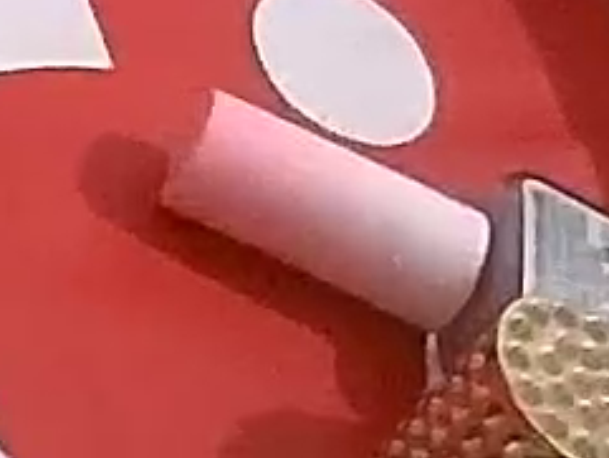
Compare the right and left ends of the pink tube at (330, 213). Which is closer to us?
Left
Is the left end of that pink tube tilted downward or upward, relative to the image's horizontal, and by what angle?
26° up
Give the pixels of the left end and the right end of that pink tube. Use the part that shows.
(182, 141) and (476, 287)
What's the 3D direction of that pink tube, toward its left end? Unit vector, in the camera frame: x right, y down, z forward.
x=-0.88, y=-0.42, z=-0.20
